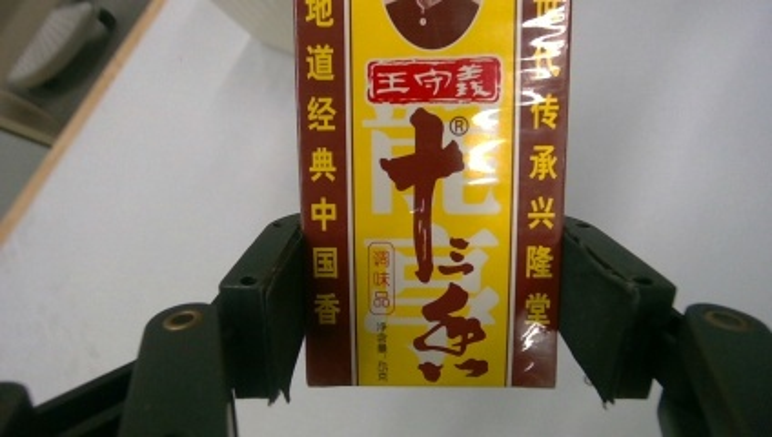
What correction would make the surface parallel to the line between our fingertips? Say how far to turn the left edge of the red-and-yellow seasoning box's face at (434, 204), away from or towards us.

Turn it towards us by 3 degrees

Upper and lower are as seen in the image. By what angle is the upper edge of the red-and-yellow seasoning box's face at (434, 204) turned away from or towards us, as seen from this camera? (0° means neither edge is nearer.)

Towards us by 5 degrees

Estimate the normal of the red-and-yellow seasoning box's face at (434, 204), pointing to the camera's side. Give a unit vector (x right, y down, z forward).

[-0.06, 0.13, -0.99]

